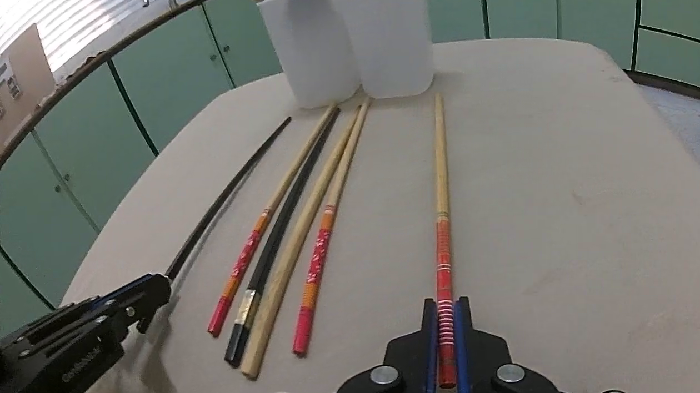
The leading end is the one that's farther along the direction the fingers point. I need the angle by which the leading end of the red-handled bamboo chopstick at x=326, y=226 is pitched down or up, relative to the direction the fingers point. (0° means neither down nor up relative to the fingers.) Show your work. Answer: Ends: upper x=366, y=99; lower x=298, y=355
Axis, lower to upper (right, down, forward): (0.16, -0.66, 0.73)
Fingers: (0.27, -0.19, 0.95)
Result: 31 degrees up
